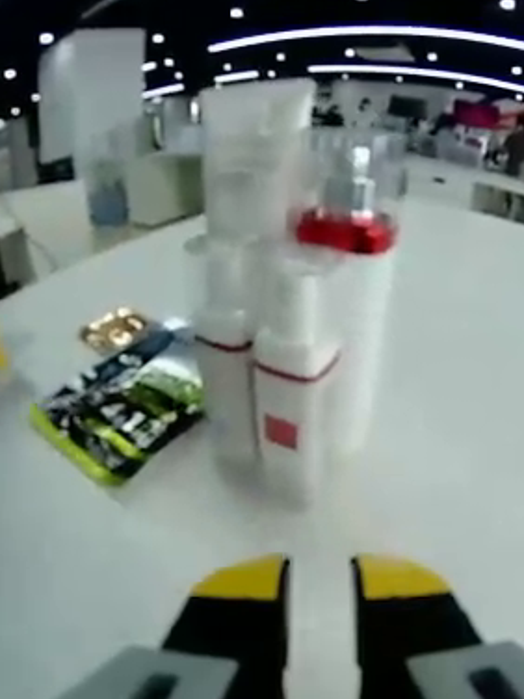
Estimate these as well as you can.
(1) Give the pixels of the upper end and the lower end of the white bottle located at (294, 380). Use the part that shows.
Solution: (295, 257) and (294, 503)
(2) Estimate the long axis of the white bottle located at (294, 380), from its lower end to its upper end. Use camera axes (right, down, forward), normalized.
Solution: [-0.03, -0.90, -0.44]
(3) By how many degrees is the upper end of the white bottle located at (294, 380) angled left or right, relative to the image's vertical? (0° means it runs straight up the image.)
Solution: 0 degrees.
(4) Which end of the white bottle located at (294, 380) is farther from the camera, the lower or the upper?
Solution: Lower.
